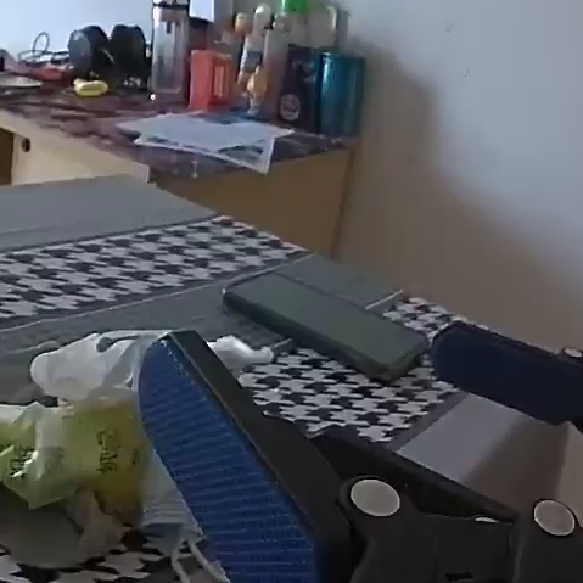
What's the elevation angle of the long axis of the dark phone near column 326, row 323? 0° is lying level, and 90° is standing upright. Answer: 0°.
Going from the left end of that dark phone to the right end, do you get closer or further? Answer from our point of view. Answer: Closer.
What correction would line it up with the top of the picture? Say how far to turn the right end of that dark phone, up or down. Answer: Turn it 24° up.
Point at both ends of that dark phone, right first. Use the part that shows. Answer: column 420, row 365 and column 229, row 280
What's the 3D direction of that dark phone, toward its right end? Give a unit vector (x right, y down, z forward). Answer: [0.83, 0.35, -0.44]
